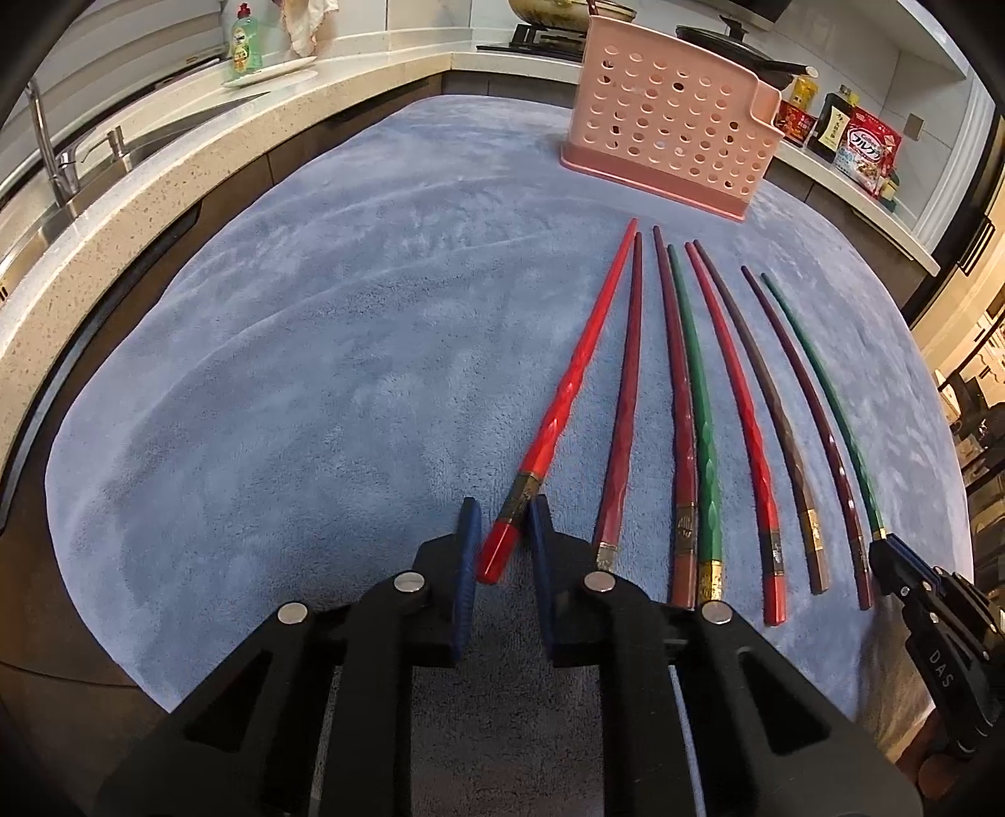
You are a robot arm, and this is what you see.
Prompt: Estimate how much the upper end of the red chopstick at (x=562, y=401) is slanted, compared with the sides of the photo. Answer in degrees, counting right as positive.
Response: 23

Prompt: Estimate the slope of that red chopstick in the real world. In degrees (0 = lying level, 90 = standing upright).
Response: 0 deg

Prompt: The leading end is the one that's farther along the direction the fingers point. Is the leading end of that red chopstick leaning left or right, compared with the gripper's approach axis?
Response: right

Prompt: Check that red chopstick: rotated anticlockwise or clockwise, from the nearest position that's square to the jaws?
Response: clockwise

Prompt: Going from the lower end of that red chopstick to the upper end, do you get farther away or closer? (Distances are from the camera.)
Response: farther away

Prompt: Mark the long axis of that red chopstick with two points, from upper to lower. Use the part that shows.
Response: (x=635, y=218) and (x=480, y=581)

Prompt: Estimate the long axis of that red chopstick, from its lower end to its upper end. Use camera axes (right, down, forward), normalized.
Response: [0.41, -0.75, 0.52]

